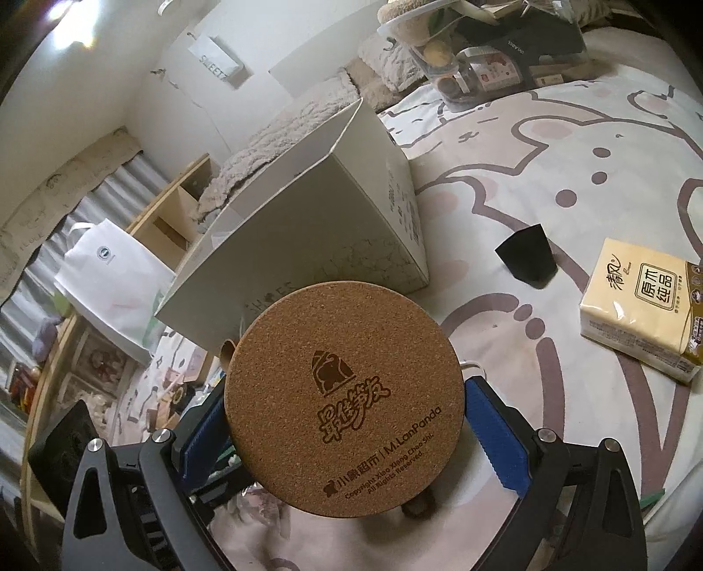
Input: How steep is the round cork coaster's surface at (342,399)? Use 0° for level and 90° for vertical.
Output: 52°
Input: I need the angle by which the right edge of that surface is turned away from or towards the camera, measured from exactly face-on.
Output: away from the camera by 7°
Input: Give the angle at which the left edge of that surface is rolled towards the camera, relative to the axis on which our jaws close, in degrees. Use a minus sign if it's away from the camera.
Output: 9
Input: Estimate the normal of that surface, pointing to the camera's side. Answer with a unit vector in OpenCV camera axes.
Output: (0.16, -0.35, -0.92)
